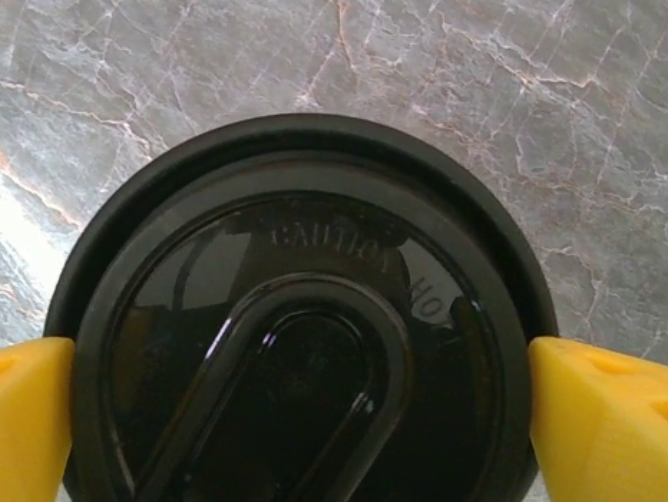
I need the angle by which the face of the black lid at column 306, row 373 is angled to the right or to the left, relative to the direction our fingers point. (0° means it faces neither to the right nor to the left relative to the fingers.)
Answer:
1° right
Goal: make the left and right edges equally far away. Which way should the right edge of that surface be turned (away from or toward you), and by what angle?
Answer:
turn it 2° toward me
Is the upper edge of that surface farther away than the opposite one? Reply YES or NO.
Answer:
NO
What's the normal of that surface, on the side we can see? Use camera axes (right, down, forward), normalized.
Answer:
x=0.08, y=0.12, z=-0.99
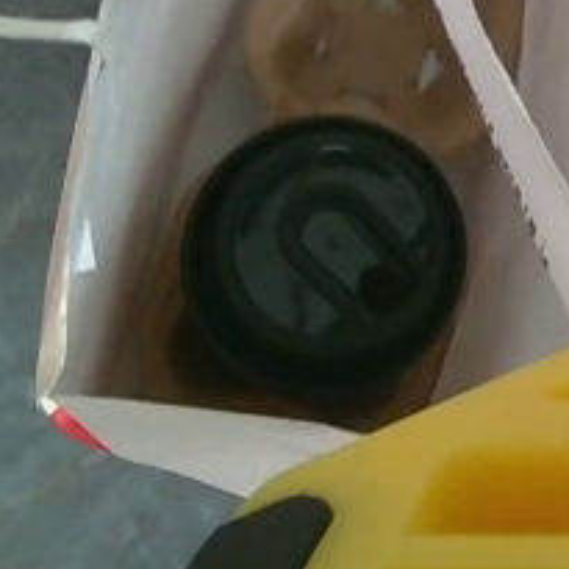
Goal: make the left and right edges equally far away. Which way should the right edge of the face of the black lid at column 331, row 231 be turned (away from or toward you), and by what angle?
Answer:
turn it 6° toward me
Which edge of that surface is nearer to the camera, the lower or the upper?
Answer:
lower
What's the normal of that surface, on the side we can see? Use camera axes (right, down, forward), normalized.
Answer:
x=0.07, y=-0.20, z=-0.98
